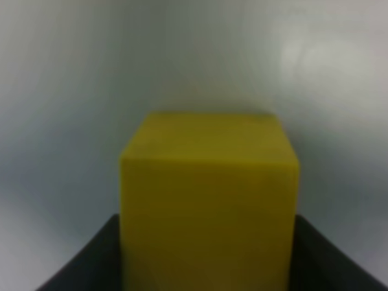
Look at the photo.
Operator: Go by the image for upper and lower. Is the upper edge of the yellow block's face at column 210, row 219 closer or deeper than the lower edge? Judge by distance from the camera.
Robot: Closer.
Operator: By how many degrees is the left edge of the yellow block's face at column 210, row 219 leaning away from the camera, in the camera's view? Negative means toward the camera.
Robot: 0
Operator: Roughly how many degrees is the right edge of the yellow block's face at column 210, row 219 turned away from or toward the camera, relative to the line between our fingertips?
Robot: 2 deg toward the camera.
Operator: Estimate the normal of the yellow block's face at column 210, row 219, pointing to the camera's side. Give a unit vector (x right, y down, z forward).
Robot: [-0.04, 0.26, -0.97]
